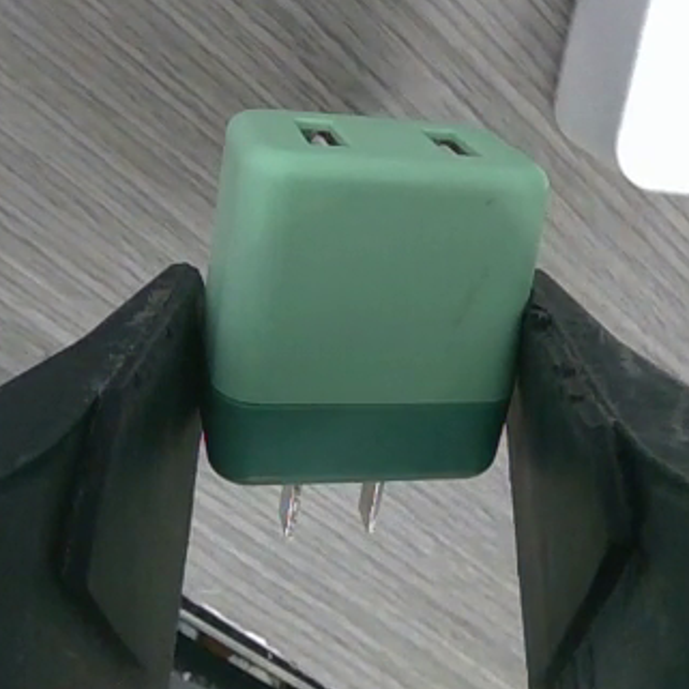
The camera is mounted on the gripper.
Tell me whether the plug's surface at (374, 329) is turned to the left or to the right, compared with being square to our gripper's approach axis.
To the right.

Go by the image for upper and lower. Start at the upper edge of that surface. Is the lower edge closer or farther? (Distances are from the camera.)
Farther.

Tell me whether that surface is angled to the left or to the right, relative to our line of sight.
To the right.

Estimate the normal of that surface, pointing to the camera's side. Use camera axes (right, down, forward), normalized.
x=0.17, y=0.46, z=-0.87

